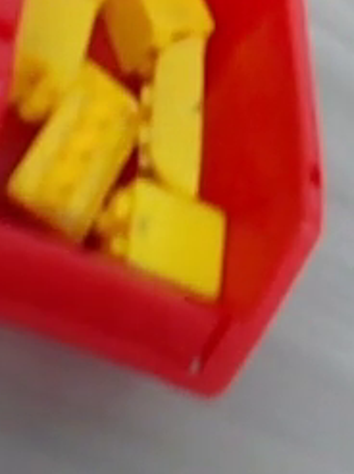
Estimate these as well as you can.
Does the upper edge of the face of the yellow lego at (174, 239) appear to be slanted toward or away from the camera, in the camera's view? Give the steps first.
Normal (right, down, forward): (0.50, -0.34, -0.80)
Result: Away.
